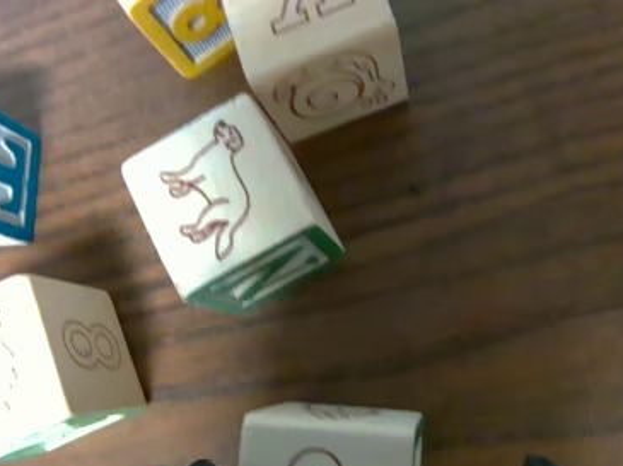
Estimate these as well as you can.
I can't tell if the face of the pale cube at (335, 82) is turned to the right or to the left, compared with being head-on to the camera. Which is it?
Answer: Right.
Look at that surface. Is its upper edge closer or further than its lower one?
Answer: Closer.
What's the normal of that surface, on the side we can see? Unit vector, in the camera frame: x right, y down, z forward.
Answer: x=0.29, y=0.90, z=-0.33
